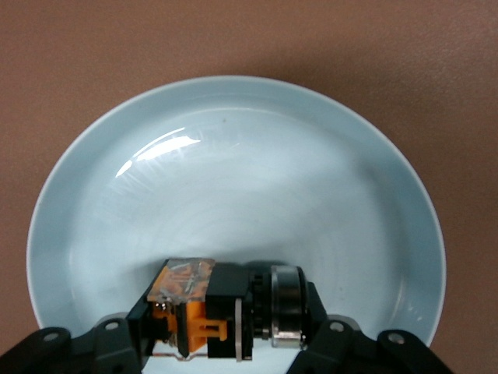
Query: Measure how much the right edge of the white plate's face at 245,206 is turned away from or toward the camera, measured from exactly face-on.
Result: 4° toward
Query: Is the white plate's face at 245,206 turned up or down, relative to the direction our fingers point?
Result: down
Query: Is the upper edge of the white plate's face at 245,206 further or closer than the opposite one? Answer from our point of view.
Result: closer
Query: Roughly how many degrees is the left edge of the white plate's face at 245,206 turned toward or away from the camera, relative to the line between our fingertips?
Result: 3° away
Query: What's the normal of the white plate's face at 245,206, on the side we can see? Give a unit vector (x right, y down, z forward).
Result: x=-0.06, y=0.25, z=-0.97
